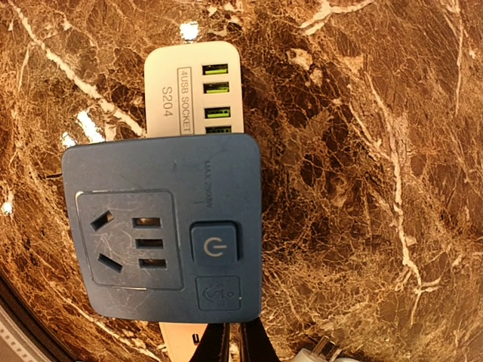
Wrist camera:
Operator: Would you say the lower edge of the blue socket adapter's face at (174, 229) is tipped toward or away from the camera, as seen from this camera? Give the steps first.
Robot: Normal (right, down, forward): (0.03, 0.17, -0.99)
Result: Away.
